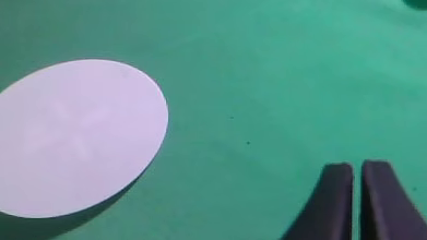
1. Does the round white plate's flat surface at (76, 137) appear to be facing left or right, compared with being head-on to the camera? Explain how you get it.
Normal (right, down, forward): (-0.18, -0.56, -0.81)
Result: left
